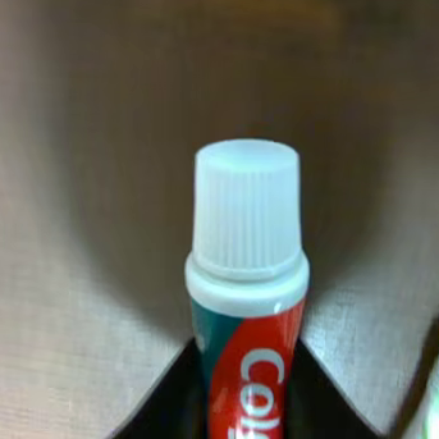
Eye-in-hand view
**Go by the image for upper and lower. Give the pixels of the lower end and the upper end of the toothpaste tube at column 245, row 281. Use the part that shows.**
column 247, row 438 and column 243, row 140

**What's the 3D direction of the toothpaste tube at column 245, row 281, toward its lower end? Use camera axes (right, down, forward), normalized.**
[0.03, 0.98, 0.17]

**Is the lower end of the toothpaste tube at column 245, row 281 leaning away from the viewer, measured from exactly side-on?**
Yes.

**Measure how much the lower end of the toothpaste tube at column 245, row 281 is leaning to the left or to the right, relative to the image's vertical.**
1° to the right.

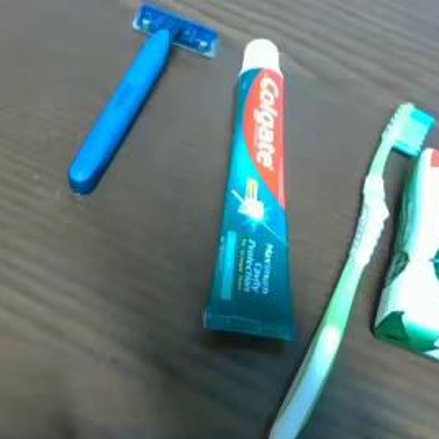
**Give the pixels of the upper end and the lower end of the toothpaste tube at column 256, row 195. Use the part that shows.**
column 260, row 40 and column 253, row 337

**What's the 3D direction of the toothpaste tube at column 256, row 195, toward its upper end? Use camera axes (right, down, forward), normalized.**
[0.05, -0.87, 0.50]

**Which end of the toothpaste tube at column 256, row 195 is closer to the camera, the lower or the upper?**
The lower end.

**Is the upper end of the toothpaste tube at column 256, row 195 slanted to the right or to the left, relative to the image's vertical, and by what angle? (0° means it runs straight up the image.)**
2° to the right.

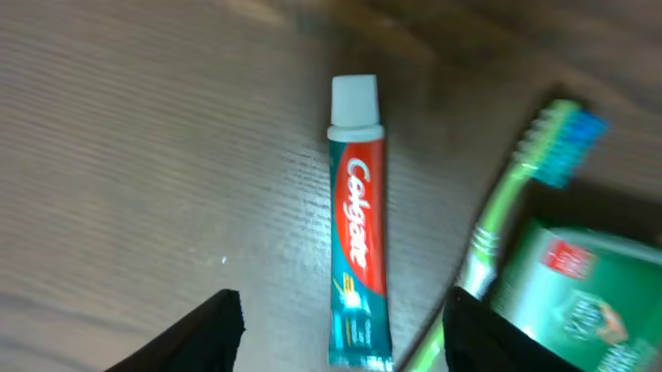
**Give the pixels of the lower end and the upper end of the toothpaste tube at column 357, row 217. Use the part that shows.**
column 358, row 370 and column 355, row 76

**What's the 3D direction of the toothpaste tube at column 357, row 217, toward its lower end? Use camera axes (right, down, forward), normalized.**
[0.04, 0.93, 0.37]

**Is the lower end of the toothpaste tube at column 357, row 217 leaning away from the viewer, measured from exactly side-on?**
Yes.

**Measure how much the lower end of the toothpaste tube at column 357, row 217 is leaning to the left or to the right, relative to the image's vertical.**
1° to the right.

